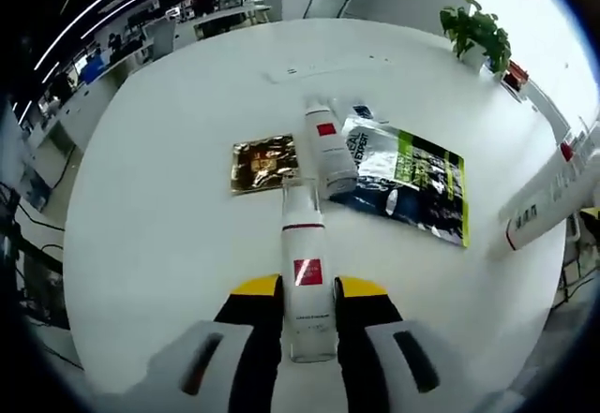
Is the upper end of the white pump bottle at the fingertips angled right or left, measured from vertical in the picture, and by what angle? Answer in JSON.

{"direction": "left", "degrees": 6}

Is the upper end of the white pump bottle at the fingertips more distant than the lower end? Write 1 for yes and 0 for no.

1

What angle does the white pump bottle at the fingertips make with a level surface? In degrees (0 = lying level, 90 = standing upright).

2 deg

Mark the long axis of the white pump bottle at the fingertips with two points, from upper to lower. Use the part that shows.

(297,178) and (315,361)

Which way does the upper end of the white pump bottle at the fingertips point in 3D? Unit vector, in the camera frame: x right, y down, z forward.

(-0.08, -0.87, 0.49)

